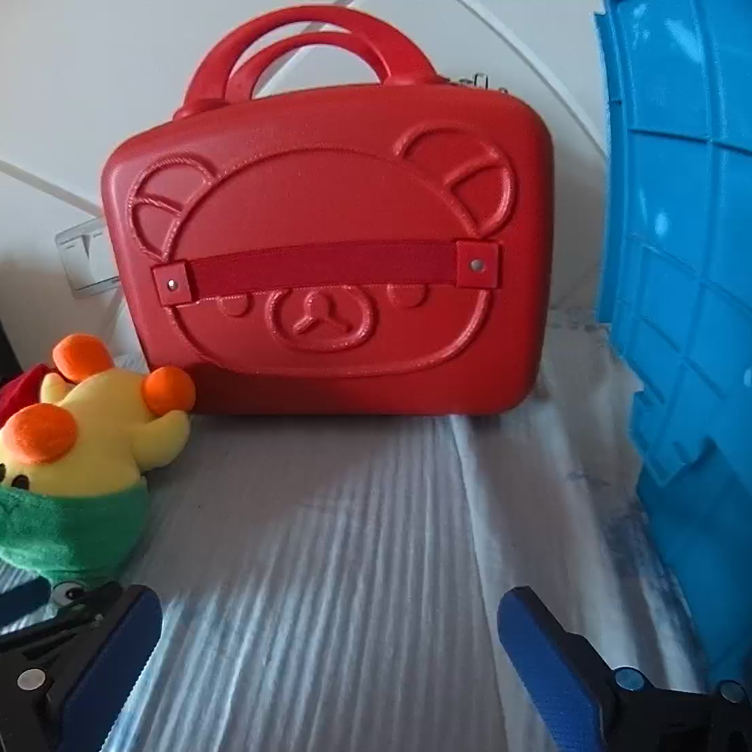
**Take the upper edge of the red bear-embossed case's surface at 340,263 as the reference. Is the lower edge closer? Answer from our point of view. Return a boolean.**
false

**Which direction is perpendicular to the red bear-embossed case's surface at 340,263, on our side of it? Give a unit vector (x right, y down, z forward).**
x=-0.06, y=0.47, z=-0.88

